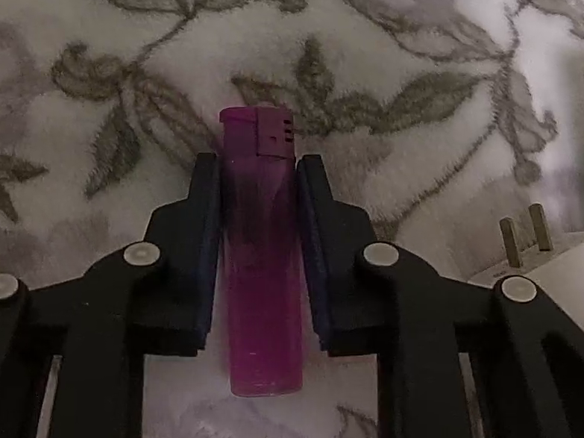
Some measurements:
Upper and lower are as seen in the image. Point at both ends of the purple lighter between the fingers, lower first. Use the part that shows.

x=265, y=396 and x=256, y=105

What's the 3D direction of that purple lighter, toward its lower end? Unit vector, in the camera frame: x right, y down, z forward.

x=0.03, y=0.99, z=0.11

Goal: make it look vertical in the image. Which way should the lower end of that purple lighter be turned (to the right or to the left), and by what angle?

turn it left by 2°

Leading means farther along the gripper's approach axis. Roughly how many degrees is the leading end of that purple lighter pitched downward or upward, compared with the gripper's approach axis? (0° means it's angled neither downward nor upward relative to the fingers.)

up by 60°

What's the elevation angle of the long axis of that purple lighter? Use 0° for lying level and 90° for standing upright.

7°

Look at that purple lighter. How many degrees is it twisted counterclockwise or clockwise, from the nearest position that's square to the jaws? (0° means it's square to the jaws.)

CCW by 2°

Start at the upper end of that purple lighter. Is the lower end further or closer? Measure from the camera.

further

